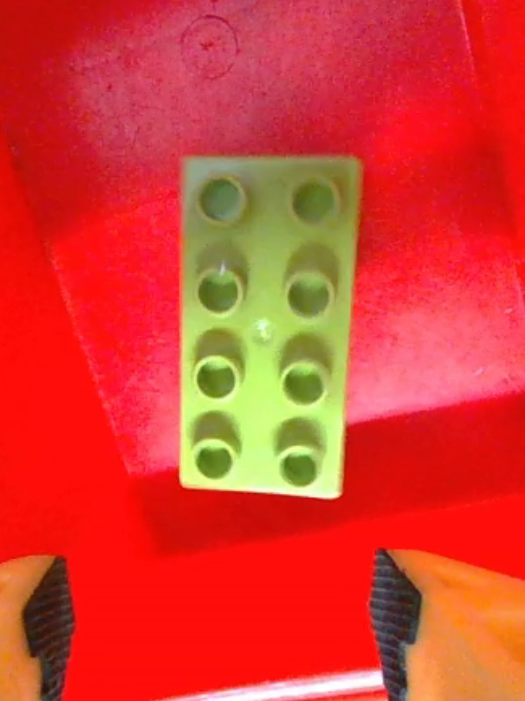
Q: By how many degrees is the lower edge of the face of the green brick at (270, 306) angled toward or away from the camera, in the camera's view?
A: away by 13°
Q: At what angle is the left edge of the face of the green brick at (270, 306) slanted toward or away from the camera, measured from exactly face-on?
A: away by 5°
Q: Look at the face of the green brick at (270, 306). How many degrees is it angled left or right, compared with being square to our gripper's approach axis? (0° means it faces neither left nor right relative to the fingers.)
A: left by 11°
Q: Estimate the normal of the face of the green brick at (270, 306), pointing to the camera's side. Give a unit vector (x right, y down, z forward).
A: [-0.10, 0.29, -0.95]
